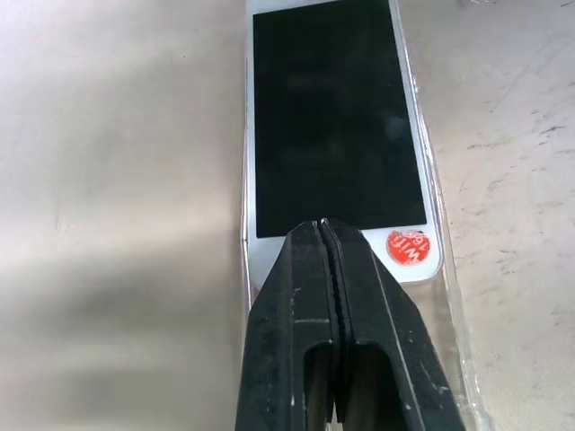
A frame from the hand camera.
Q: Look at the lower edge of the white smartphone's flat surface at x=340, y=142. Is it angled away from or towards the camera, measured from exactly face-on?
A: towards the camera
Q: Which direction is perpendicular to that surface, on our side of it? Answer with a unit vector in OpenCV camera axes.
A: [-0.16, -0.34, -0.93]
